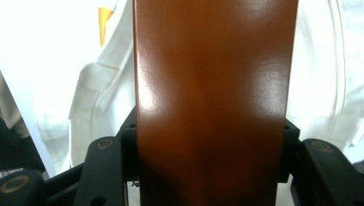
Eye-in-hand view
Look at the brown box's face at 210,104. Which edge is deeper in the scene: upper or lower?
lower
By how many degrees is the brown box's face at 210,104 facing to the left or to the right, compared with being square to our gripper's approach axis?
2 degrees left
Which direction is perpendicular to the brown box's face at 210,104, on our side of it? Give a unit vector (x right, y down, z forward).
[-0.03, 0.17, -0.99]
